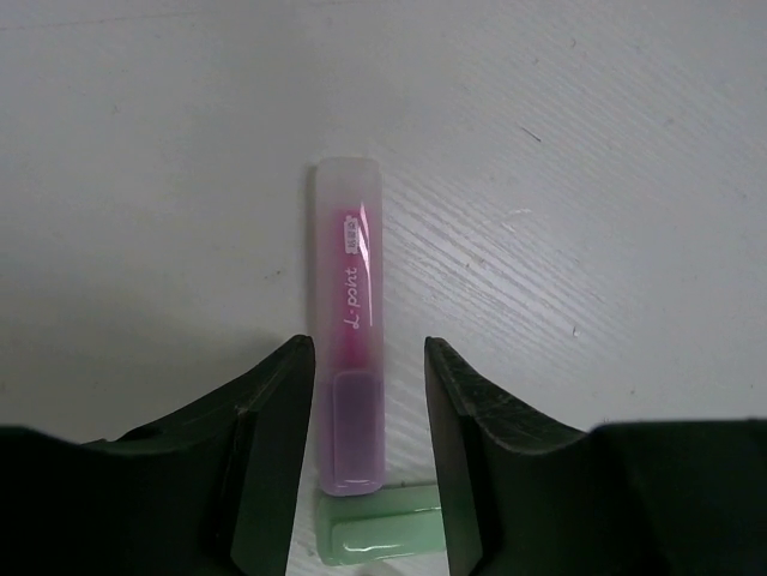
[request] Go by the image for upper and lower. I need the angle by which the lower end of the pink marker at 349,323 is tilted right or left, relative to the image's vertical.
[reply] Right by 1 degree
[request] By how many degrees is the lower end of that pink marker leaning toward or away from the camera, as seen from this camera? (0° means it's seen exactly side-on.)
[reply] Toward by 3 degrees
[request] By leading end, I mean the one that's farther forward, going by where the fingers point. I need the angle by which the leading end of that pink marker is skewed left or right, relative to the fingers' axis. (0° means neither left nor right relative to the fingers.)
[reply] Left by 1 degree
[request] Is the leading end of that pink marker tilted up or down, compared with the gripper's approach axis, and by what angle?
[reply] Up by 33 degrees
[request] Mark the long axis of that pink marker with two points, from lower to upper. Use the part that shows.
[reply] 352,495 and 347,158
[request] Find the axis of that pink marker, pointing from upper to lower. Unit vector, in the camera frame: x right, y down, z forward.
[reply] [0.02, 0.99, -0.12]
